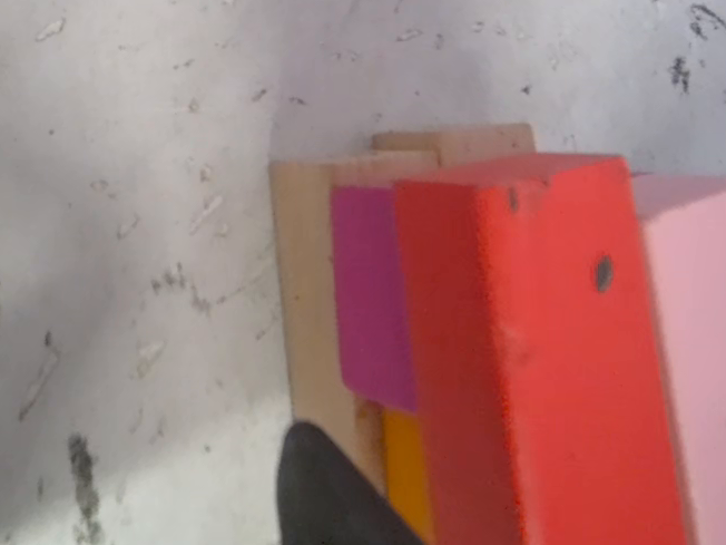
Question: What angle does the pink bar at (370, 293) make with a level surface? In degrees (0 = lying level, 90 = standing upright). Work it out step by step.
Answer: Ends: upper (358, 185); lower (382, 410)
Axis, lower to upper (right, down, forward): [-0.06, -0.99, -0.14]
Up: [0.71, 0.10, -0.70]
Result: 2°

